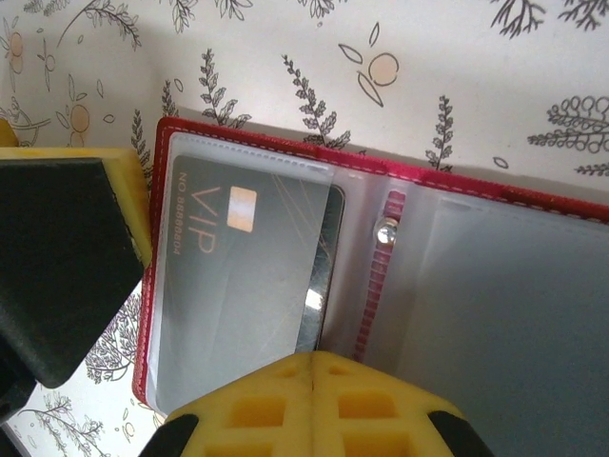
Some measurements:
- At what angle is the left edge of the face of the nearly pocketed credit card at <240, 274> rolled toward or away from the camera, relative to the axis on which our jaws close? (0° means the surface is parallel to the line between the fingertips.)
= 26° away from the camera
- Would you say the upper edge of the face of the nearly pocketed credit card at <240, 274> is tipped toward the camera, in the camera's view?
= yes
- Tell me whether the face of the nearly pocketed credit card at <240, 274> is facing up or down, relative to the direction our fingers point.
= up
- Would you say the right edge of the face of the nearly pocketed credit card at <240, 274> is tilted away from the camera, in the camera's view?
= no
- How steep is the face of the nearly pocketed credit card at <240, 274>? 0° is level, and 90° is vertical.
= 4°
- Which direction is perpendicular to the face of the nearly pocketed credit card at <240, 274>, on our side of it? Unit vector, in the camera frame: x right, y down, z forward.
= (-0.45, 0.13, -0.89)
